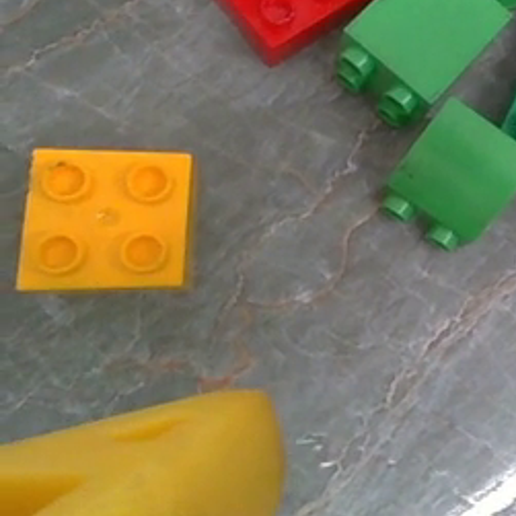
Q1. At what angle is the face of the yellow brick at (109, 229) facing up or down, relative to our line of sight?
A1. 5 deg up

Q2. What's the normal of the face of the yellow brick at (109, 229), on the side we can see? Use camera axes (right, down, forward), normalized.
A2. [-0.01, -0.05, -1.00]

